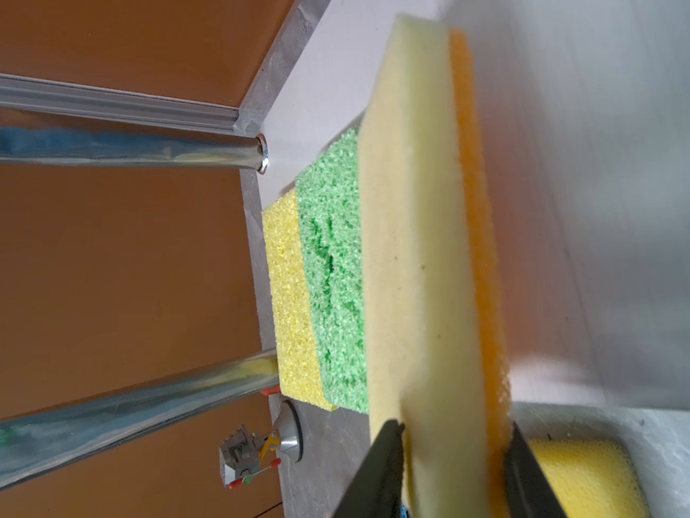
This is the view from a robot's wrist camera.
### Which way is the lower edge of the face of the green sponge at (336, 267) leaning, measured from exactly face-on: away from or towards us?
away from us

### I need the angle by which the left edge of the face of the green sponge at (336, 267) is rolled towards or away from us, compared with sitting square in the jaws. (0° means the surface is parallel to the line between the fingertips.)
away from us by 47 deg

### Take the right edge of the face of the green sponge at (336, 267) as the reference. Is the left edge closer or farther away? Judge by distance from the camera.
farther away

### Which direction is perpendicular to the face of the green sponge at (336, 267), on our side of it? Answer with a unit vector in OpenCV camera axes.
(-0.88, 0.11, -0.46)

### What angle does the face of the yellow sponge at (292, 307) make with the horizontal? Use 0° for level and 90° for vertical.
1 deg

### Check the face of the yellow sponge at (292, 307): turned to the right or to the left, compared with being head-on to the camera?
to the left

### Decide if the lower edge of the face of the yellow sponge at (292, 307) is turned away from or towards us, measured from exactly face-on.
away from us

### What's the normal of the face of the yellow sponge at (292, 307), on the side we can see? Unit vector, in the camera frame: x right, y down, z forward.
(-0.88, 0.10, -0.47)

